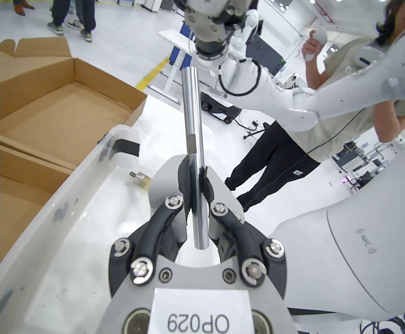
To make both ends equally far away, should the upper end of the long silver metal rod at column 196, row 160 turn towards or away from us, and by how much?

turn it 5 degrees away from us

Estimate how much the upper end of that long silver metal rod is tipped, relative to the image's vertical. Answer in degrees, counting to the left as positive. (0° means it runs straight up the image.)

4

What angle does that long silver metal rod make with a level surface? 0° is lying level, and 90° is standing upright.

40 degrees

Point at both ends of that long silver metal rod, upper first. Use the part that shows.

column 189, row 66 and column 202, row 249

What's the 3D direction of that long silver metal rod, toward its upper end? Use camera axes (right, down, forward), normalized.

x=-0.07, y=-0.99, z=-0.11

